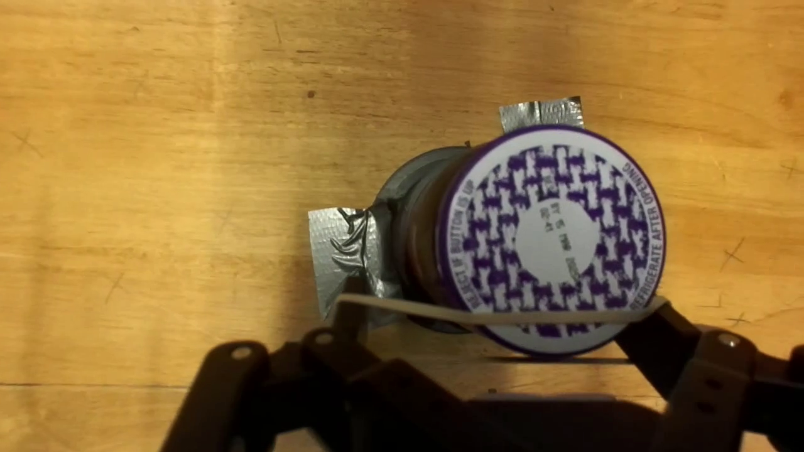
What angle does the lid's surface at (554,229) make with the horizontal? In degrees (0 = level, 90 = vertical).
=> 2°
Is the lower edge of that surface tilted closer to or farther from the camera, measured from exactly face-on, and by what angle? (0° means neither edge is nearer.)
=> 0°
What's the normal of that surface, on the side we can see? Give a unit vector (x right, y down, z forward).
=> [0.07, -0.01, -1.00]
